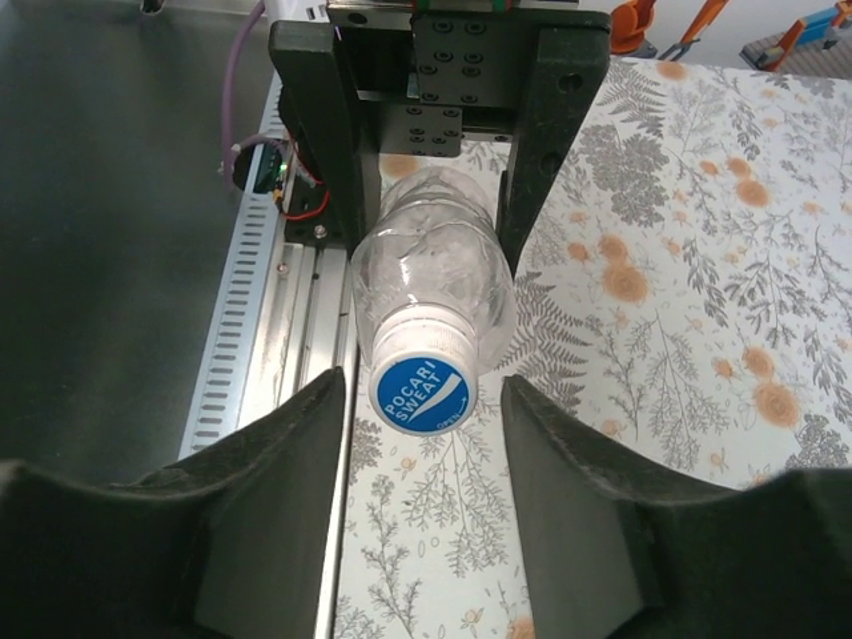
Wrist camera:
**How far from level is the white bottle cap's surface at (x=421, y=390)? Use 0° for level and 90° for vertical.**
54 deg

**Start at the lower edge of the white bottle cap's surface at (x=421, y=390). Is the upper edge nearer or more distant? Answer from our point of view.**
nearer

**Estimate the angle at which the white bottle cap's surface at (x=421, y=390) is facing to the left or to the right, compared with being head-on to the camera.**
0 deg

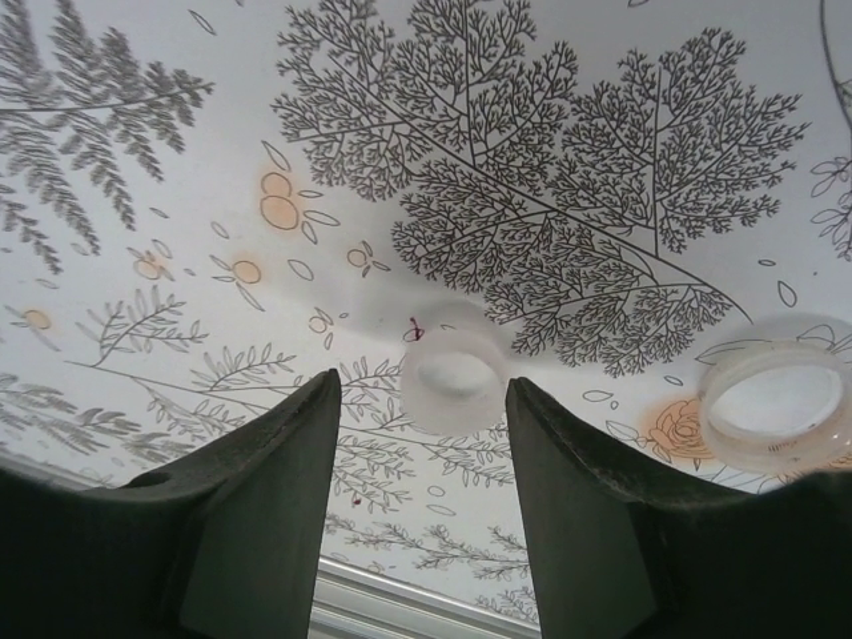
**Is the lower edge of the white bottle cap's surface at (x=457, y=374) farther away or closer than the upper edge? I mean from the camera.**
farther away

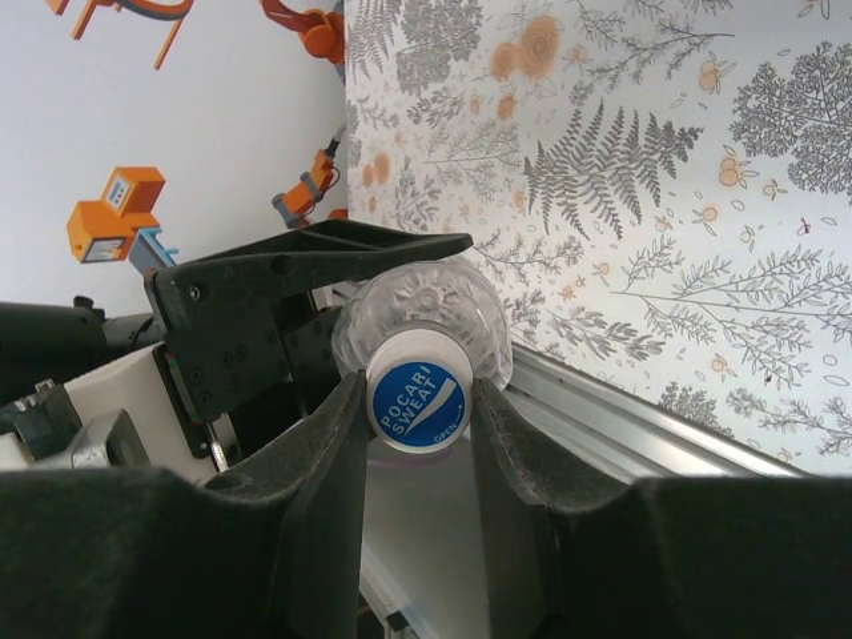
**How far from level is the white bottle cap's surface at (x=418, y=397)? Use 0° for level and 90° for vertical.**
56 deg

